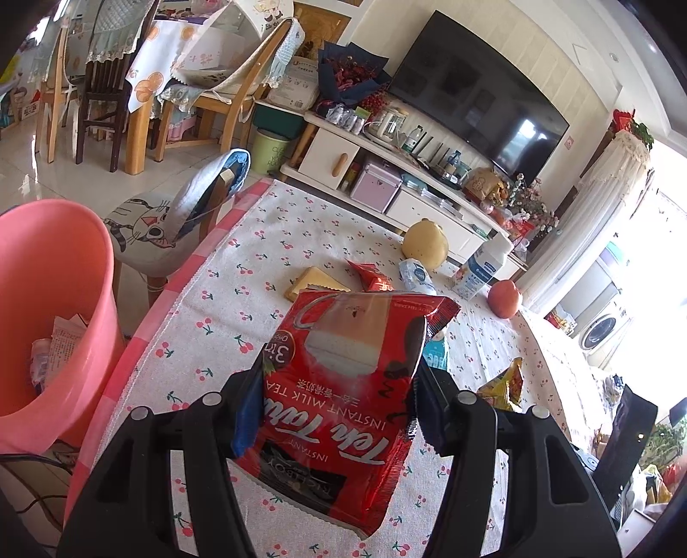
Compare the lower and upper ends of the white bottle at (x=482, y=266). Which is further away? the lower end
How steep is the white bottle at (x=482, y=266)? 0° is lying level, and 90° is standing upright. 84°
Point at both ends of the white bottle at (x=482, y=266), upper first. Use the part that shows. (x=507, y=238) and (x=455, y=293)
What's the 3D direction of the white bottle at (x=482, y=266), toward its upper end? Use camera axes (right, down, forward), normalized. (0.52, -0.67, -0.53)
